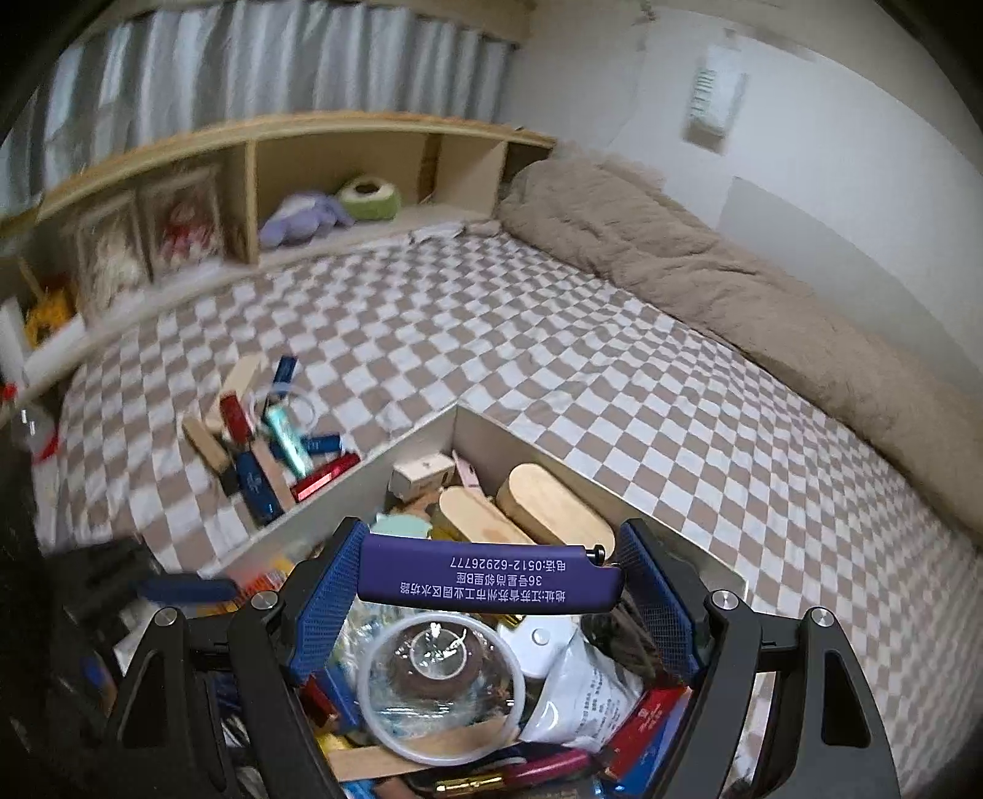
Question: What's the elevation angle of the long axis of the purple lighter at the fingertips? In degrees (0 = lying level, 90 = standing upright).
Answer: 8 degrees

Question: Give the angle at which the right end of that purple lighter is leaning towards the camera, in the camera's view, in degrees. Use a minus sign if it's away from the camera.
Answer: -1

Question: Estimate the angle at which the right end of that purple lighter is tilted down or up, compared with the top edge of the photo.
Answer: 3 degrees down

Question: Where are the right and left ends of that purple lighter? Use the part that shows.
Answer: (623, 580) and (359, 566)

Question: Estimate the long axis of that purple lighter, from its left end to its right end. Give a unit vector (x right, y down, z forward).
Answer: [1.00, 0.06, 0.00]

